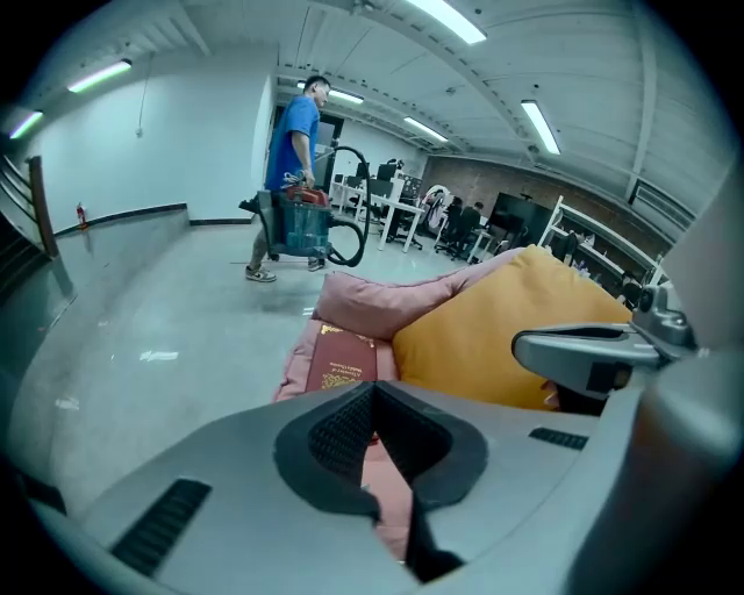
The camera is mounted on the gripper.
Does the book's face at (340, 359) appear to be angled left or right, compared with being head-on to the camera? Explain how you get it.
Normal (right, down, forward): (0.41, -0.65, -0.64)
Result: right

